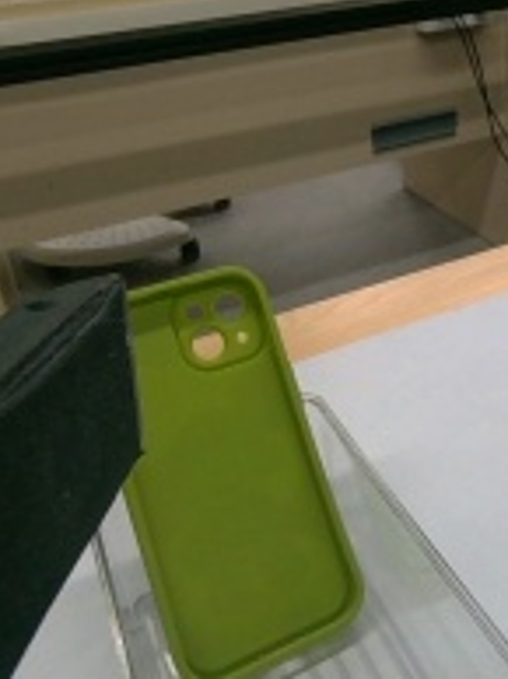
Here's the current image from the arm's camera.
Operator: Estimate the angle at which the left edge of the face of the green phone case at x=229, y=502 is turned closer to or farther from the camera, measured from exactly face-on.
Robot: 6° closer
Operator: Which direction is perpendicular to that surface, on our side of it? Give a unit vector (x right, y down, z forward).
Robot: x=0.14, y=-0.15, z=-0.98
